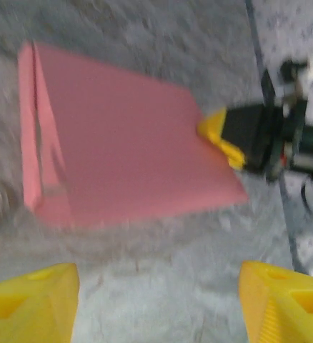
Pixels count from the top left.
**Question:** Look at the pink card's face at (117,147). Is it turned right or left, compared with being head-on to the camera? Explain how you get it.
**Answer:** Normal (right, down, forward): (0.59, -0.51, -0.63)
Result: right

